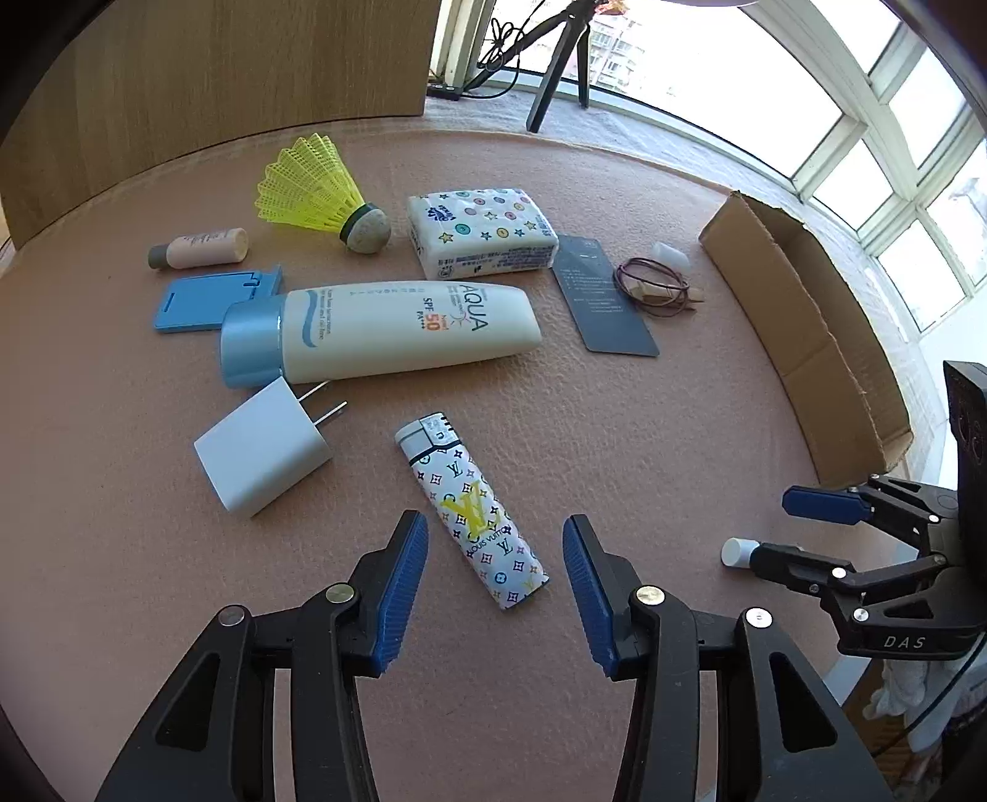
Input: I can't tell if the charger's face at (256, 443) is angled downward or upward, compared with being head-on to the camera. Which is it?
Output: Upward.
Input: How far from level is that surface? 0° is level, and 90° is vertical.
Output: 0 degrees.
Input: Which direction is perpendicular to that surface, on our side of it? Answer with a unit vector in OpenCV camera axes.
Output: [0.22, -0.44, -0.87]
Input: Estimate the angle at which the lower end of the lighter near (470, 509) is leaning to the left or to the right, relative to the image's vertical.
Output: To the right by 30 degrees.
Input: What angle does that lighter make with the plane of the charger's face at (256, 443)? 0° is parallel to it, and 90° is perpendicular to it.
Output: 2 degrees.
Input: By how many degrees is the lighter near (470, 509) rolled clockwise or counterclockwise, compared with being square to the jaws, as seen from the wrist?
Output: Counterclockwise by 34 degrees.
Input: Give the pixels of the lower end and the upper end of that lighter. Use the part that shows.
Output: (523, 599) and (420, 416)
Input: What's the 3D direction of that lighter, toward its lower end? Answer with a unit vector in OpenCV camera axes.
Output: [0.50, 0.83, -0.25]
